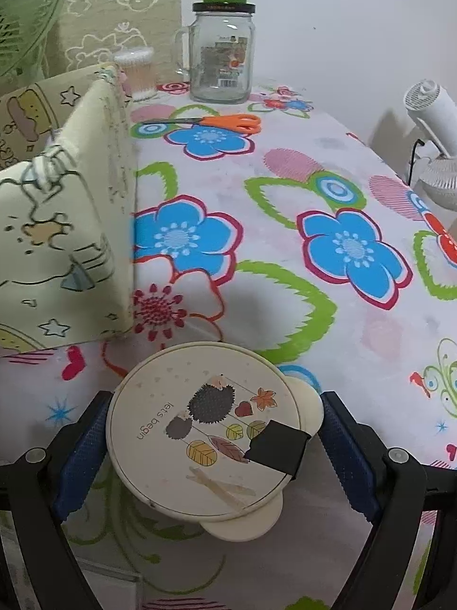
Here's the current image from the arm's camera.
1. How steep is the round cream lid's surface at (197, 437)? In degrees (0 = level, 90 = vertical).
12 degrees
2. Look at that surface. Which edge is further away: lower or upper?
upper
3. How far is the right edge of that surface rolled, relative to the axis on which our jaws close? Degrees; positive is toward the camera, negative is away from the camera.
0
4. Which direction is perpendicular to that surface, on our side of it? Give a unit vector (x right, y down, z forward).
[0.03, -0.69, -0.72]
